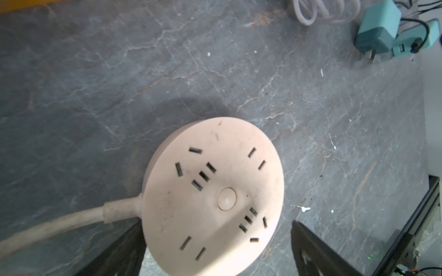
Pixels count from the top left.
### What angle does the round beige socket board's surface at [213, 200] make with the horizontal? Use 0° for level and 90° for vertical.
4 degrees

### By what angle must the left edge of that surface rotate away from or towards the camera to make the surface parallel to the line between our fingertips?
turn it away from the camera by 23 degrees

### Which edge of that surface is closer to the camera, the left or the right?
left

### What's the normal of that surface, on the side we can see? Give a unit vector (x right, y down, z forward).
x=0.42, y=-0.05, z=-0.91

